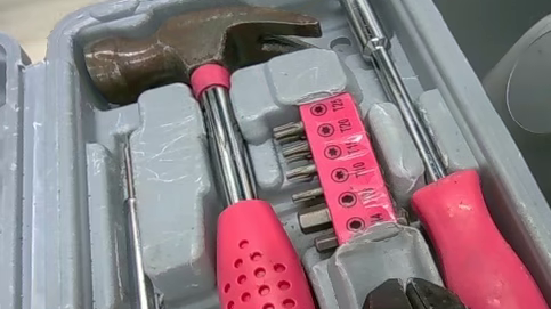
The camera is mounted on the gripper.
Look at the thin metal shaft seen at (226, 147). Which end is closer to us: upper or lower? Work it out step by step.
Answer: Ends: upper (211, 87); lower (241, 203)
Axis, lower to upper (right, down, forward): x=-0.23, y=-0.78, z=0.58
Result: lower
